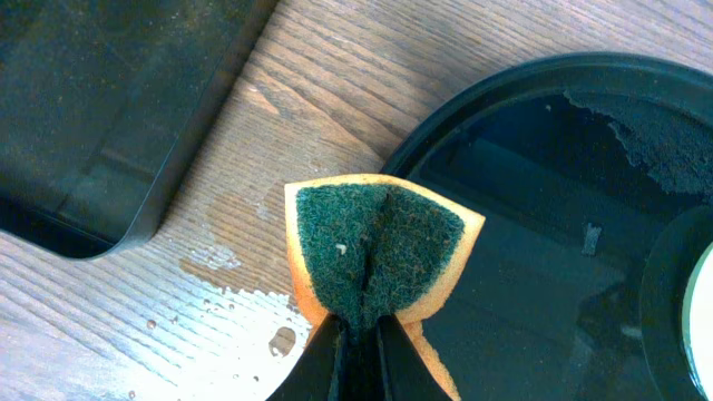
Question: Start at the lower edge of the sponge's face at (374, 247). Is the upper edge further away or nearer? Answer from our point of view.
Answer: Further away.

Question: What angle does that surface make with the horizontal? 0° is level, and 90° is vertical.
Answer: 12 deg.

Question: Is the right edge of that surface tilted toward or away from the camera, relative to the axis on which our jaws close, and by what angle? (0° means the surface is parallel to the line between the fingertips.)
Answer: Away from the camera by 2 deg.

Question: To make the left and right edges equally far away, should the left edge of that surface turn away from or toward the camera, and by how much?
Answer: Turn it away from the camera by 5 deg.

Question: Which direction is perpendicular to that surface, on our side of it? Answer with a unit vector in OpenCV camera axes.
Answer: [0.04, -0.34, -0.94]

